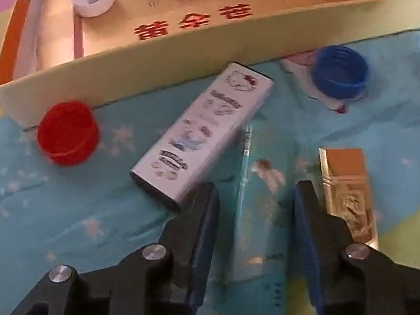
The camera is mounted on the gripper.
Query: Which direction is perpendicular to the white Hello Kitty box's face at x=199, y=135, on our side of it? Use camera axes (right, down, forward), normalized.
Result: x=-0.02, y=-0.48, z=-0.88
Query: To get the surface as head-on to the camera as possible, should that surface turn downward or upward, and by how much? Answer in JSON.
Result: {"turn": "down", "degrees": 32}
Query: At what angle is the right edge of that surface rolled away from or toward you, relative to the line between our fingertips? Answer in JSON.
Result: {"direction": "away", "degrees": 6}
